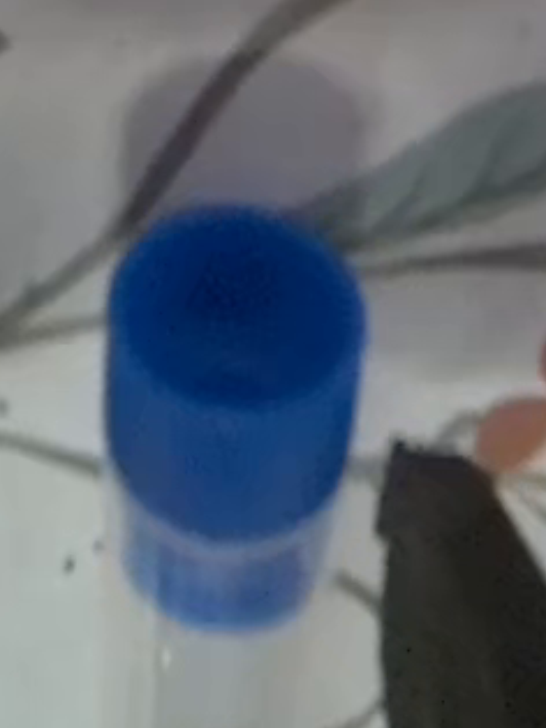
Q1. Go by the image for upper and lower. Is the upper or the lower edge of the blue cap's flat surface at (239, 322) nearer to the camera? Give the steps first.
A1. Normal (right, down, forward): [-0.02, -0.39, -0.92]
Result: Lower

